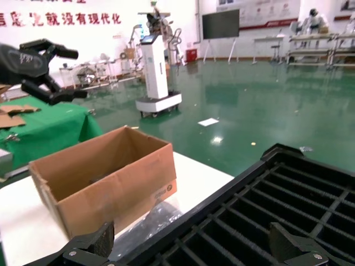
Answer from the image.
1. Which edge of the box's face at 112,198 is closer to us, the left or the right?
left
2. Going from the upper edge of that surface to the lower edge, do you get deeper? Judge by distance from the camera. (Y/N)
Y
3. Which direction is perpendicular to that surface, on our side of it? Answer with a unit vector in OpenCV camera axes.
x=0.69, y=0.23, z=-0.68
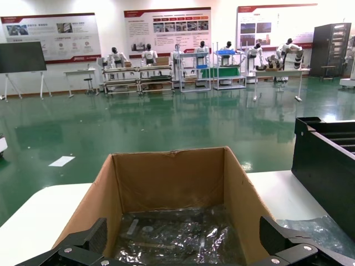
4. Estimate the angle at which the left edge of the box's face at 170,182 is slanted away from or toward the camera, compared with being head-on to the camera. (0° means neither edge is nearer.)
away by 1 deg
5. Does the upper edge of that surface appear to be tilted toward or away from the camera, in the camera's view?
toward
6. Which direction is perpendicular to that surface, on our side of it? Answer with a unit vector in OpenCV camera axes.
x=0.01, y=0.31, z=-0.95
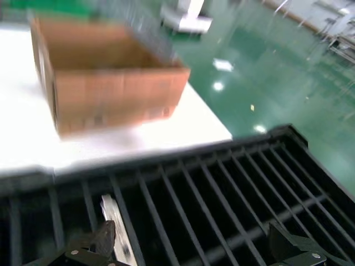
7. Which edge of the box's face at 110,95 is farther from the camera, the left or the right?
right
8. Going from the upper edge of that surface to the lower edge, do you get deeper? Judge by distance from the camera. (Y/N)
Y
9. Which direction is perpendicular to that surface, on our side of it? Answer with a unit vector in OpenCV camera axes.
x=0.49, y=0.71, z=-0.50
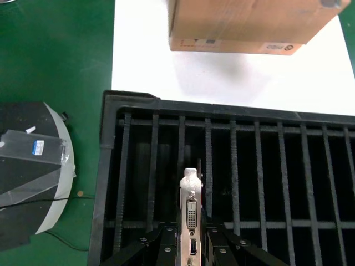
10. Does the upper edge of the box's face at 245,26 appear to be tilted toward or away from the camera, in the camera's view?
toward
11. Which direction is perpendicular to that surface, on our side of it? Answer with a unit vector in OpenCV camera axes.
x=0.05, y=0.97, z=-0.23
